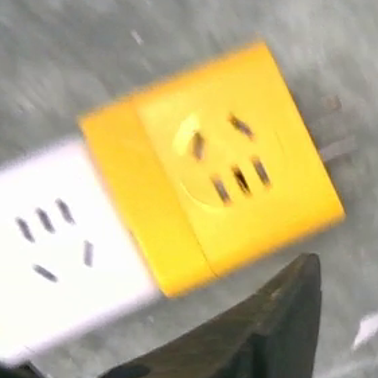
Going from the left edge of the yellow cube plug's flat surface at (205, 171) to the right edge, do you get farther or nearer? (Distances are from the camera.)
Nearer.

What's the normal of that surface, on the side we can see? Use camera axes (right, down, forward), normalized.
x=-0.25, y=-0.07, z=-0.97

